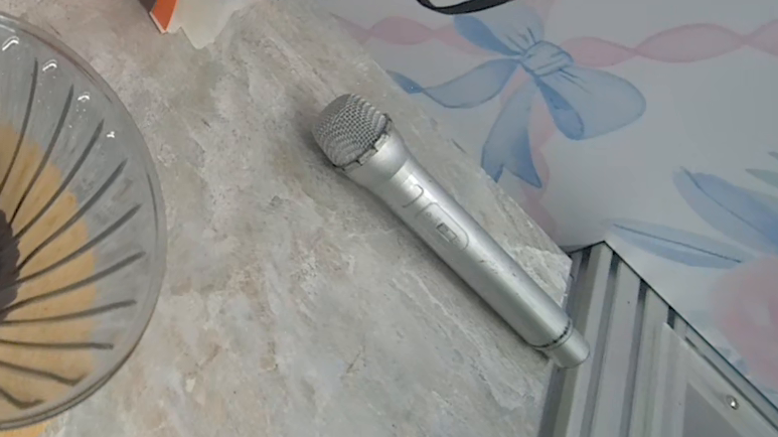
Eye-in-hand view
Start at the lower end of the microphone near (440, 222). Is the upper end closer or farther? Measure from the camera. Closer
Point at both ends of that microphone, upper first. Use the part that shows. (327, 105) and (579, 365)
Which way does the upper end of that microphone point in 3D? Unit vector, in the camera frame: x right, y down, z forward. x=-0.62, y=-0.65, z=-0.43
